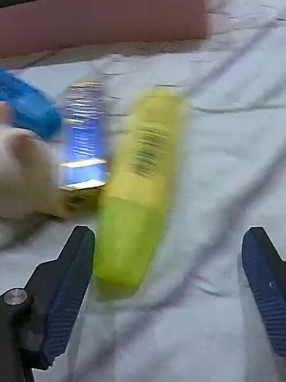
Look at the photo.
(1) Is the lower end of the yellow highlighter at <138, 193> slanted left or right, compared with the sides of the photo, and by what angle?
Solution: left by 14 deg
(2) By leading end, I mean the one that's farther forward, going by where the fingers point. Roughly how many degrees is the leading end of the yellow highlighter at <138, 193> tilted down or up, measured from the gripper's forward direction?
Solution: up by 41 deg
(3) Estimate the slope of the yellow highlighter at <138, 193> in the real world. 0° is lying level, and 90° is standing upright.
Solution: 7 deg
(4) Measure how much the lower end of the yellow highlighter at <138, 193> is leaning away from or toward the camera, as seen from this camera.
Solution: toward the camera by 29 deg
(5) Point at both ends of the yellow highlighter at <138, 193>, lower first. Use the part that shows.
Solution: <111, 301> and <166, 86>
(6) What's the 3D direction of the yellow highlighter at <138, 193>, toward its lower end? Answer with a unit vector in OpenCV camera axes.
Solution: x=-0.22, y=0.87, z=-0.44
